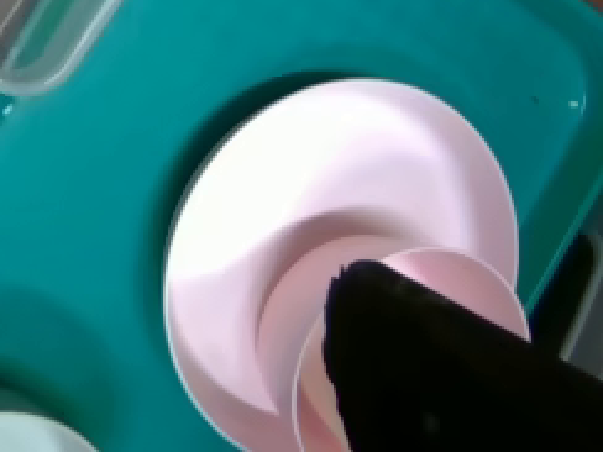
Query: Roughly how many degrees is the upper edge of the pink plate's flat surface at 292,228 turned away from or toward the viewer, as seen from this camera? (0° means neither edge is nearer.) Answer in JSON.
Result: {"direction": "toward", "degrees": 20}
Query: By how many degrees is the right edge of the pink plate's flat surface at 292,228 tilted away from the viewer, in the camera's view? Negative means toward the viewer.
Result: 35
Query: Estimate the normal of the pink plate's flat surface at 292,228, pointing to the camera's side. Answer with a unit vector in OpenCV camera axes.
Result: x=0.56, y=0.29, z=-0.78
